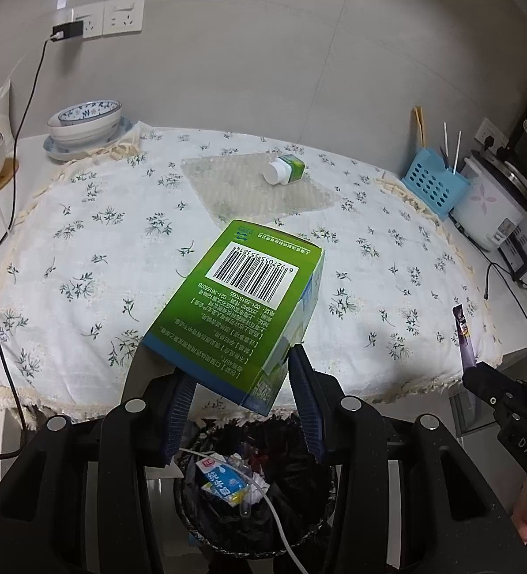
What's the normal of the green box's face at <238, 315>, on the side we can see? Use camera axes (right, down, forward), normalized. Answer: x=-0.02, y=-0.46, z=-0.89
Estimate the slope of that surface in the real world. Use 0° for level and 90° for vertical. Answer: 17°.
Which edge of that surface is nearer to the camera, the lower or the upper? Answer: The lower edge.
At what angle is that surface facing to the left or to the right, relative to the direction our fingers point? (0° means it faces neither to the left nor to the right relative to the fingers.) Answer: 8° to the left.
